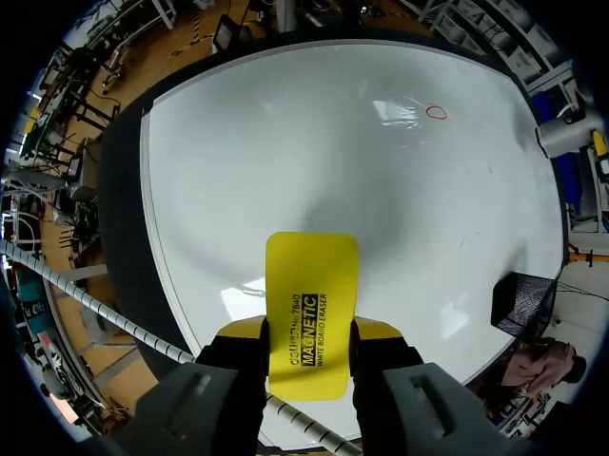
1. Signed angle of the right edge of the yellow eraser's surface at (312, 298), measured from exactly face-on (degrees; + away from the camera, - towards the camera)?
4
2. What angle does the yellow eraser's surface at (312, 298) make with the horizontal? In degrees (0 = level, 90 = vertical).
8 deg
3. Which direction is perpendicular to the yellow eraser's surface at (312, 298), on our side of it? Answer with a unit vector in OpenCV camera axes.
[0.04, -0.15, -0.99]
